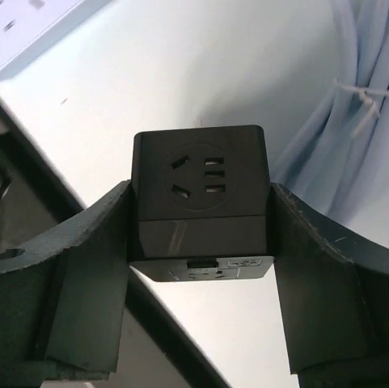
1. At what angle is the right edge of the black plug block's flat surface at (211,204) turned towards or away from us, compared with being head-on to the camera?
Towards by 4 degrees
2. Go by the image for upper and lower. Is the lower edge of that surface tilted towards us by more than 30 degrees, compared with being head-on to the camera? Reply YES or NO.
NO
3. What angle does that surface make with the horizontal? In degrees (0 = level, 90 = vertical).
33 degrees
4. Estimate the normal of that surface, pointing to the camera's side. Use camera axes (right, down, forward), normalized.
[-0.11, -0.32, -0.94]
